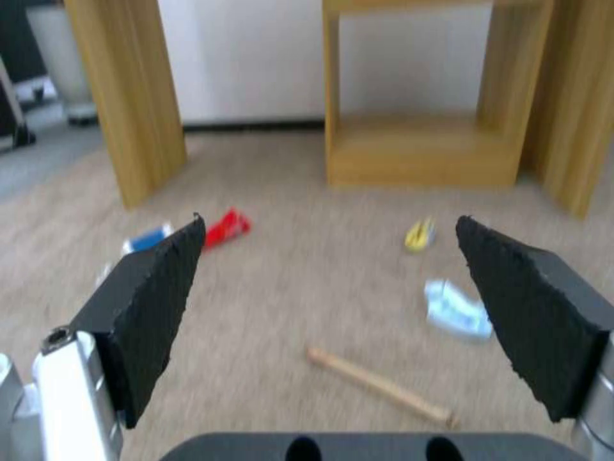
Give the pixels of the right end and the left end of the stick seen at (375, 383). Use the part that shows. (454, 422) and (306, 349)
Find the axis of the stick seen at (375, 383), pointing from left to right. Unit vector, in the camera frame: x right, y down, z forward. (0.86, 0.19, -0.47)
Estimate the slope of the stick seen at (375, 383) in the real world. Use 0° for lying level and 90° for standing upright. 0 degrees.
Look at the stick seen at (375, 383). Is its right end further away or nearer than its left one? Nearer.
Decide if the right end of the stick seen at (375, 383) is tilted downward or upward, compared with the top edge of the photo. Downward.
